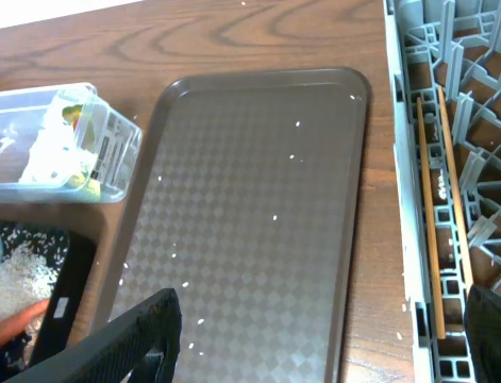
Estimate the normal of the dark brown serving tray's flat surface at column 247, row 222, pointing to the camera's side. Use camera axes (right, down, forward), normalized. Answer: (-0.44, -0.31, -0.84)
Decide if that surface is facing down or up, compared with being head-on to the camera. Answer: Up.
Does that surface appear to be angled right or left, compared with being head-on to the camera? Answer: Left.
